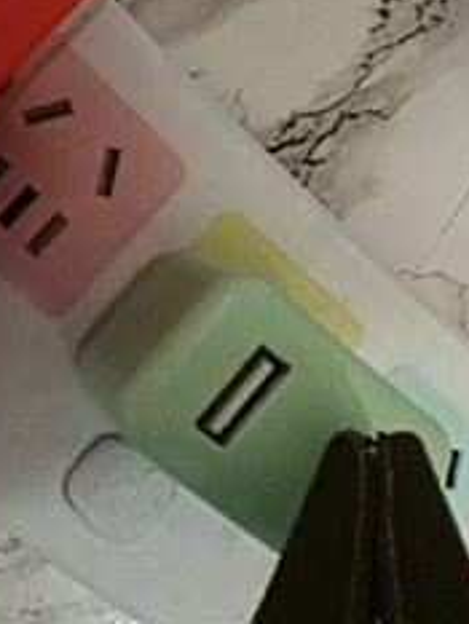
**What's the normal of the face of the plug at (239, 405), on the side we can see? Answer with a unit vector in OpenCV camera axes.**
(0.21, 0.09, -0.97)

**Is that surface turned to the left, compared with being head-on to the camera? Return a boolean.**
false

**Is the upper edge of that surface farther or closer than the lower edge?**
closer

